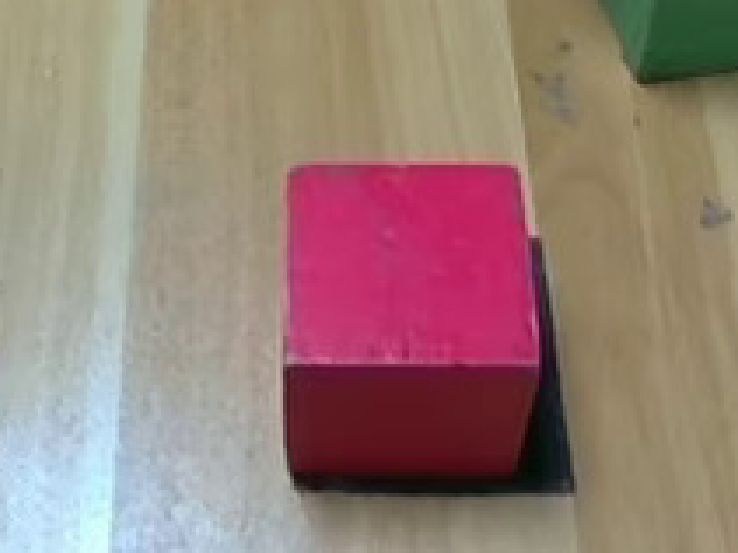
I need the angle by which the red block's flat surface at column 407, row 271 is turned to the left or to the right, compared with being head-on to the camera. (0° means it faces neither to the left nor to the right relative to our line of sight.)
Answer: Right by 5 degrees
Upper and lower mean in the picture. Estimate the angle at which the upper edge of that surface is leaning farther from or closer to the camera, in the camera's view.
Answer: Farther by 33 degrees
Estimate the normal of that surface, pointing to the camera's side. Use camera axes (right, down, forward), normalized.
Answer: (0.05, -0.53, -0.84)
